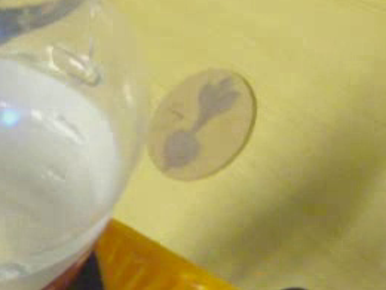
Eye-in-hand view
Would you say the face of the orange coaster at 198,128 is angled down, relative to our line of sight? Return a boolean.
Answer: false
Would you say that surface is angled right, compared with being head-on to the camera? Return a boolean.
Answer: false
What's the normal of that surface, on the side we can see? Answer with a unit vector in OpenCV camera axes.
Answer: (-0.55, -0.34, -0.77)
